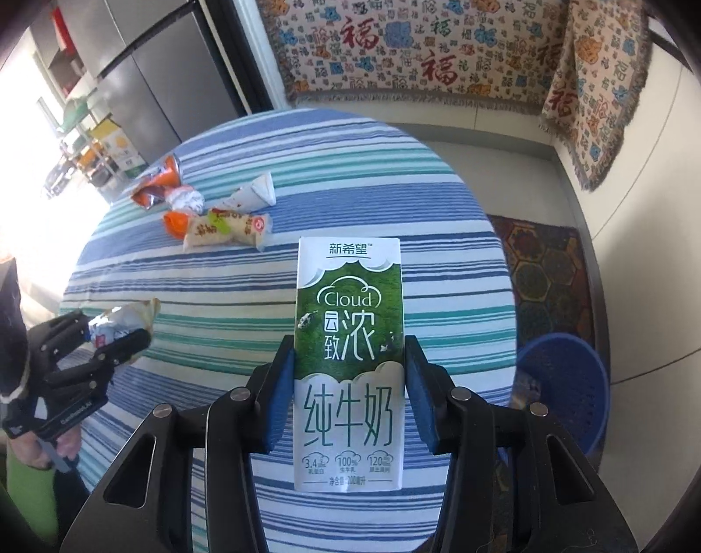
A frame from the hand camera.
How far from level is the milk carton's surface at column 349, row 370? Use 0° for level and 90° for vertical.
13 degrees
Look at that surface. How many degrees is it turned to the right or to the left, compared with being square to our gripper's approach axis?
Right by 2 degrees
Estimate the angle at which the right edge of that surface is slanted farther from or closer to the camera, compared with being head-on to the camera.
Farther by 2 degrees
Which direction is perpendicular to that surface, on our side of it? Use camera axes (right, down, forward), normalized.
[0.04, -0.31, -0.95]
